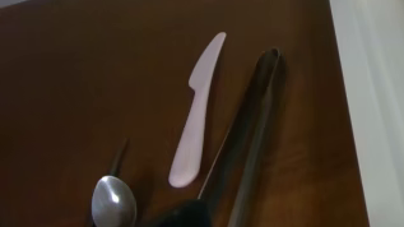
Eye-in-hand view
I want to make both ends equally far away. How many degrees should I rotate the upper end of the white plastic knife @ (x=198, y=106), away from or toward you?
Turn it toward me by 45°.

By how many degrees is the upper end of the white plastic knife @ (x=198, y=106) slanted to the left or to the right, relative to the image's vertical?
To the right by 11°.

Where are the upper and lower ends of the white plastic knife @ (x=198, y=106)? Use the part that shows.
(x=213, y=30) and (x=182, y=187)

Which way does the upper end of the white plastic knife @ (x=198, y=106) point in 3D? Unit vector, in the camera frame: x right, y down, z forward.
x=0.11, y=-0.72, z=0.68

